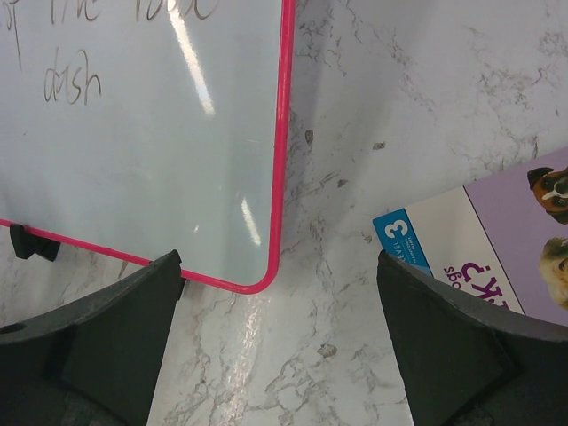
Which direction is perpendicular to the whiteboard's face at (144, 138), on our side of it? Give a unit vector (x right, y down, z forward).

(-0.37, 0.27, -0.89)

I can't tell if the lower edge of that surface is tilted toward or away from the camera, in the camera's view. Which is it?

Away from the camera.

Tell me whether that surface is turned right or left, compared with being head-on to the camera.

Left.

